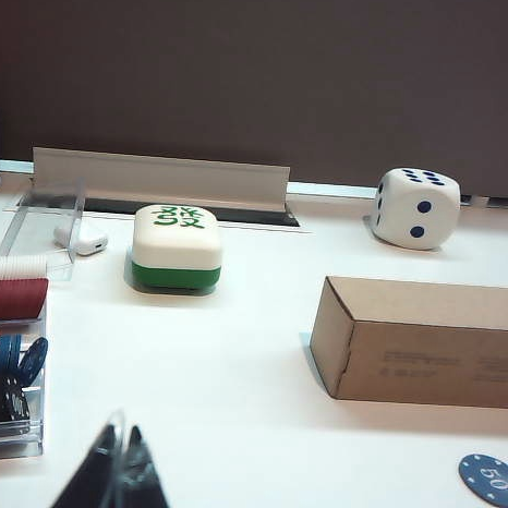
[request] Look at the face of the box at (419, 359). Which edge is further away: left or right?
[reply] Right
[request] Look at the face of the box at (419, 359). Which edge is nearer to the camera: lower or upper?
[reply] Upper
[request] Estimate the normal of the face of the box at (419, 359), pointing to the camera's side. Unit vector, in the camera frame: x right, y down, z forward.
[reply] x=0.16, y=0.41, z=-0.90
